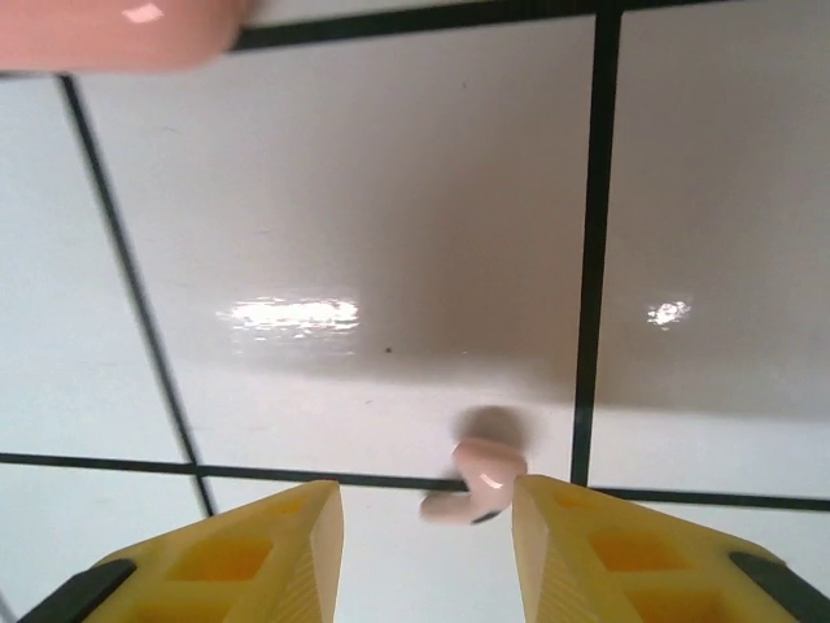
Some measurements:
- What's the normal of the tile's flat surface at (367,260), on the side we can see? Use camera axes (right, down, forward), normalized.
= x=-0.17, y=0.42, z=-0.89
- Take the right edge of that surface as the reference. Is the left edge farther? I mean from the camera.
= Yes
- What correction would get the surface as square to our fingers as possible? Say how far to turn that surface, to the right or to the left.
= Turn it 9 degrees to the right
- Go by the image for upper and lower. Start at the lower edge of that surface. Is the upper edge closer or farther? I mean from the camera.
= Closer
